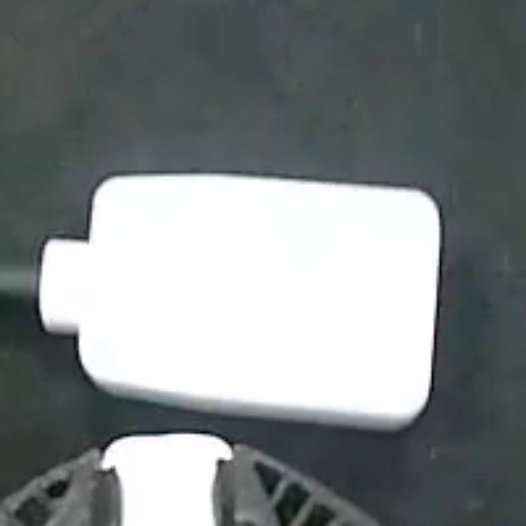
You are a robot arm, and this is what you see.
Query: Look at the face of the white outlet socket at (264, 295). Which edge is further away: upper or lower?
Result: upper
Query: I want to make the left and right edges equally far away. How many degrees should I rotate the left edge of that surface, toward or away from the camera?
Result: turn it toward the camera by 4°
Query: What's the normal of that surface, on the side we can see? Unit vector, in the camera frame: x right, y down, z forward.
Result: (-0.07, -0.22, -0.97)
